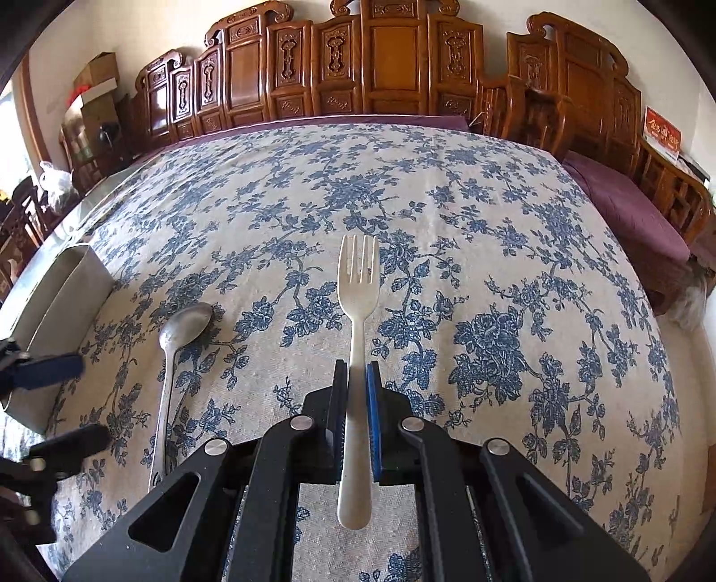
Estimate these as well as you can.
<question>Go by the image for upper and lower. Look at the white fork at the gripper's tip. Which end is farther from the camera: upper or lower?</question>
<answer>Upper</answer>
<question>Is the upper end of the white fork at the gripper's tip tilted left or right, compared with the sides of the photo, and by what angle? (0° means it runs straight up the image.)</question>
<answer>0°</answer>
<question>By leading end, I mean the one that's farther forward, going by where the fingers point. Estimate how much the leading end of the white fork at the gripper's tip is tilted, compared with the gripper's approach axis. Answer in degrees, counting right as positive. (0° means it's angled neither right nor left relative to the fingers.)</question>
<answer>0</answer>
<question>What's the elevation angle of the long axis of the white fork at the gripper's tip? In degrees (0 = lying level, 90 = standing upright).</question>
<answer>2°</answer>
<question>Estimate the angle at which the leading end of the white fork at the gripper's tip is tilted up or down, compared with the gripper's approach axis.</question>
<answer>35° up</answer>
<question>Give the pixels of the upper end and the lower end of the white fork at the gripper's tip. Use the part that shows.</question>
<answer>(357,235) and (357,529)</answer>
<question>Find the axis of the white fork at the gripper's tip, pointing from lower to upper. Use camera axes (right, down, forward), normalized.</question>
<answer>x=0.00, y=-0.73, z=0.68</answer>
